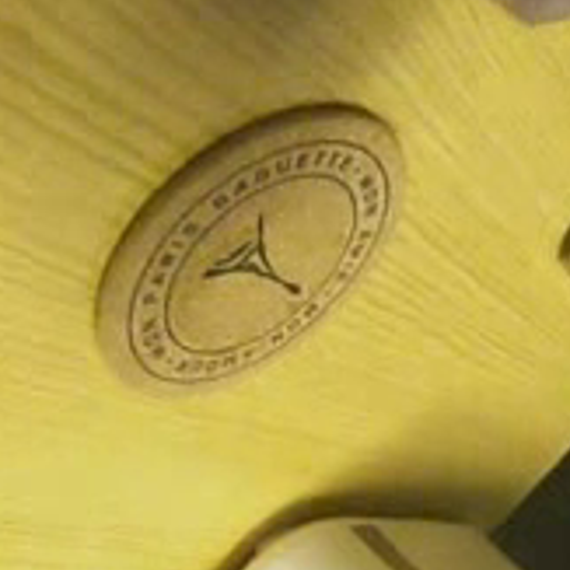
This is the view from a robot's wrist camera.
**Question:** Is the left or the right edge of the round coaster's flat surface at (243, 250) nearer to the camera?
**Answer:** left

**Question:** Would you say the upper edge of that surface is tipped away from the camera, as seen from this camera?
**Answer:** nope

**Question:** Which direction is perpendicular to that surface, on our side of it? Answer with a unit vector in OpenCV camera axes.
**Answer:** (0.61, 0.55, -0.57)

